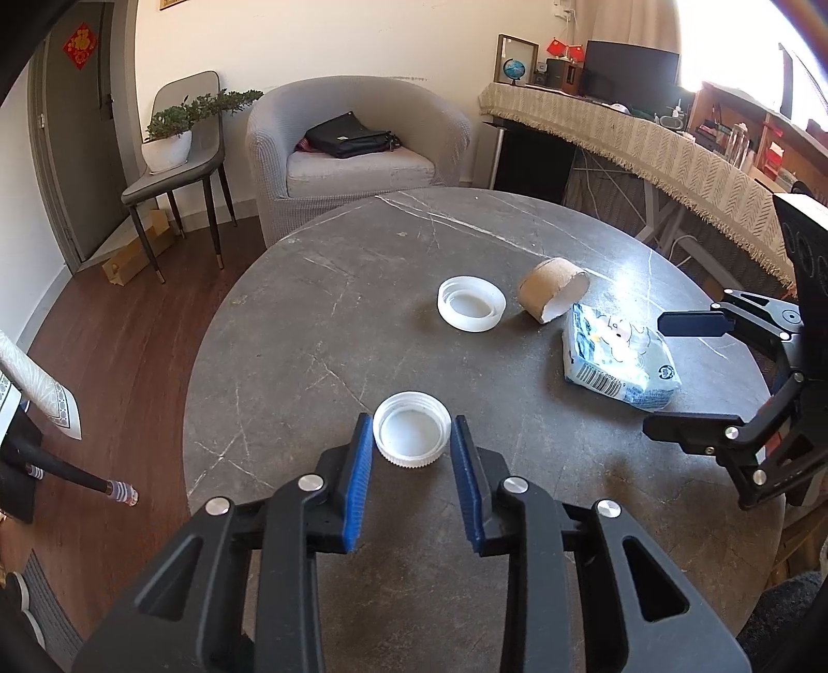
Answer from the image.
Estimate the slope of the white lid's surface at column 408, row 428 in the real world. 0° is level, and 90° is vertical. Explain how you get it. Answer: Normal (right, down, forward): (0.07, -0.42, -0.91)
Up: (0.07, -0.69, -0.72)
Result: 19°.
